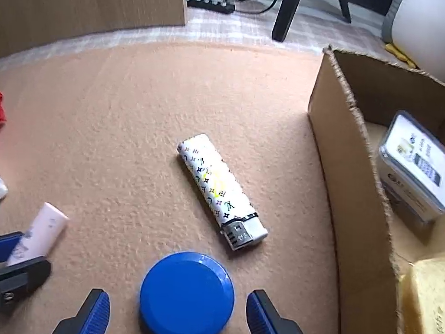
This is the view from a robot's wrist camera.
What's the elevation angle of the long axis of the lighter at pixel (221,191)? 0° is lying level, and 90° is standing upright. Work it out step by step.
Ends: upper (187,138); lower (253,246)
Axis, lower to upper (right, down, forward): [-0.48, -0.73, 0.48]
Up: [0.04, -0.57, -0.82]
Result: 0°.

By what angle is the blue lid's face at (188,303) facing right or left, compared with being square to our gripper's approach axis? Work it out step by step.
Normal (right, down, forward): [0.04, -0.51, -0.86]
Fingers: [-0.18, -0.04, 0.98]
Result: Left by 8°.

